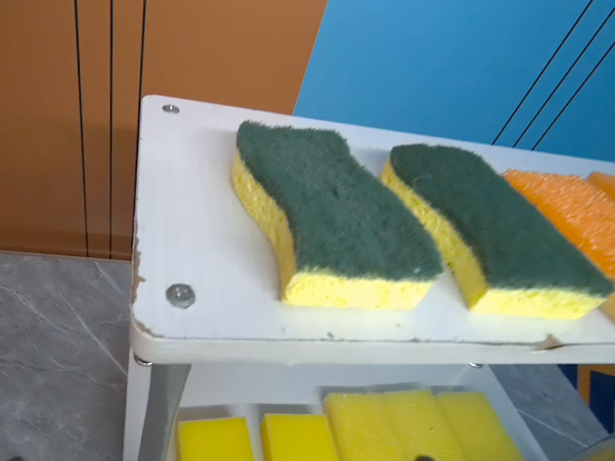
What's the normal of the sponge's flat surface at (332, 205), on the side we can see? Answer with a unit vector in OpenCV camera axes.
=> [0.31, -0.76, -0.57]
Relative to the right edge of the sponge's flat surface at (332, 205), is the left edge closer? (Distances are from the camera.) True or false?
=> True
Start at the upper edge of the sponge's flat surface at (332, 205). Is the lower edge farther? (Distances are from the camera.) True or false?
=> False
